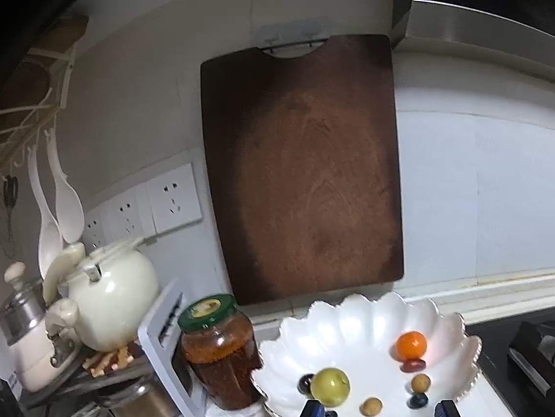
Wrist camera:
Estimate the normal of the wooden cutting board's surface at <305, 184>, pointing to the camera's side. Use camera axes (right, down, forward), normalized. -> [-0.11, 0.13, -0.99]
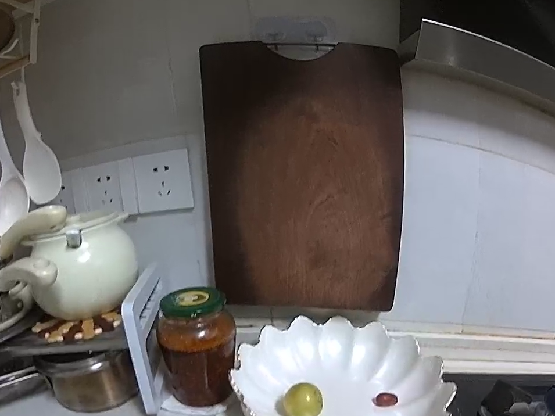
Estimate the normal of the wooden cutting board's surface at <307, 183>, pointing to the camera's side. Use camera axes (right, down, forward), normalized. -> [-0.02, 0.13, -0.99]
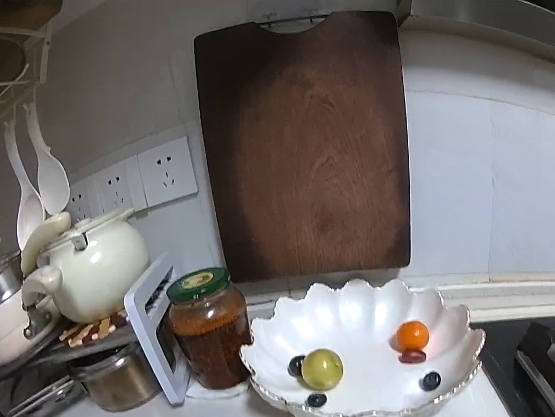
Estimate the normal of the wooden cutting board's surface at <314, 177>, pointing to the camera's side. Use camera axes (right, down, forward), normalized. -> [-0.12, 0.16, -0.98]
